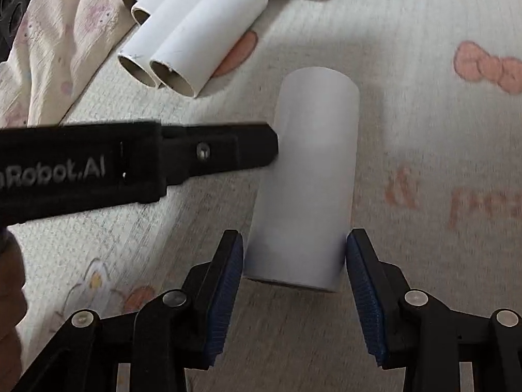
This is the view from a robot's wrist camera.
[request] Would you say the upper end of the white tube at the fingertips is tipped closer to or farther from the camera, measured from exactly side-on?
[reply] farther
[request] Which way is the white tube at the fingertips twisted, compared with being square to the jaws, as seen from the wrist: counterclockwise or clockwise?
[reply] CW
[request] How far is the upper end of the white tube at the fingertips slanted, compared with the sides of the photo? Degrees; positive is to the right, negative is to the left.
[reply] 9
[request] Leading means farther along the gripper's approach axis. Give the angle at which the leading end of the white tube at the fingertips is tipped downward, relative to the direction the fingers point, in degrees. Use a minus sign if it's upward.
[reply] -47
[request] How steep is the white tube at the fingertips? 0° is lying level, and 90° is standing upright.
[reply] 4°
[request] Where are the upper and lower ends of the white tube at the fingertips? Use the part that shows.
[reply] <326, 68> and <290, 285>
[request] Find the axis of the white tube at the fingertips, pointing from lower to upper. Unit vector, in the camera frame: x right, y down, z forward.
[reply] (0.21, -0.93, 0.32)
